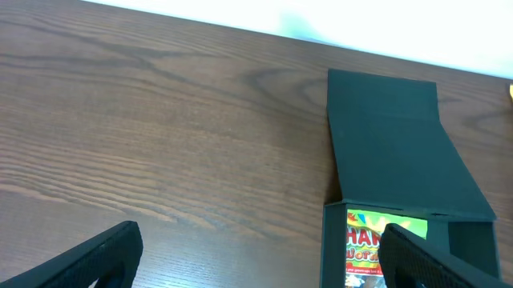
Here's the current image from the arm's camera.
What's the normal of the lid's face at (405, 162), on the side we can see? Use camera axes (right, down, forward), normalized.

x=0.09, y=-0.66, z=-0.75

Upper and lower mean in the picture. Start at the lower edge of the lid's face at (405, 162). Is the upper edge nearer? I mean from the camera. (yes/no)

no

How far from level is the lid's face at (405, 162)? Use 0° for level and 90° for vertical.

25 deg

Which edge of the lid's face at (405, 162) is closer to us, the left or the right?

the left edge

